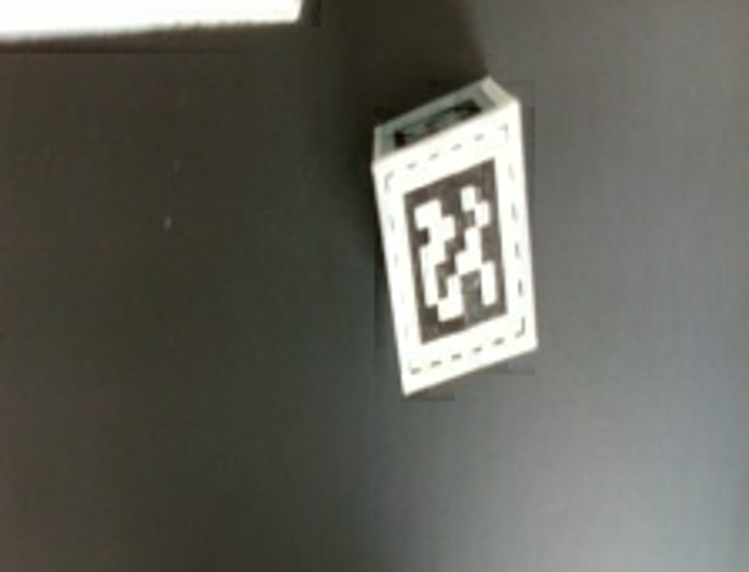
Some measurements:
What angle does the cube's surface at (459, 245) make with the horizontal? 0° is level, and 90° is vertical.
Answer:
1 deg
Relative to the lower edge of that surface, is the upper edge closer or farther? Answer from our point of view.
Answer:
closer
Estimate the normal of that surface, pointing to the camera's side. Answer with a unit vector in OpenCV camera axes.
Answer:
x=-0.02, y=0.27, z=-0.96
